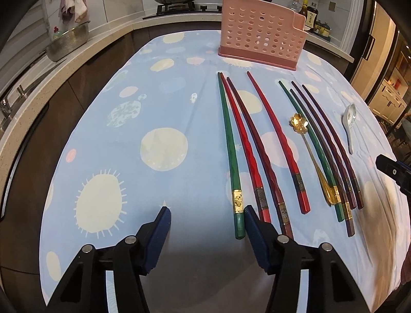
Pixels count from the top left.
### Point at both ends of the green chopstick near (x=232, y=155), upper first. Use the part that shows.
(x=218, y=72) and (x=240, y=239)

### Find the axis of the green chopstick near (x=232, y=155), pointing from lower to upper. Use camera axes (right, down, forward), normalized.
(-0.02, -0.84, 0.54)

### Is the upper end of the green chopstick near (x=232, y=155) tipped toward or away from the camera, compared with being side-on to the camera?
away

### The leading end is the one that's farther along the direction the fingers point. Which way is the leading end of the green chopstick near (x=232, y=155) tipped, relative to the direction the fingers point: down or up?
up

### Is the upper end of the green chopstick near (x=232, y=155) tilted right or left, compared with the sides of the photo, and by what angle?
left by 8 degrees

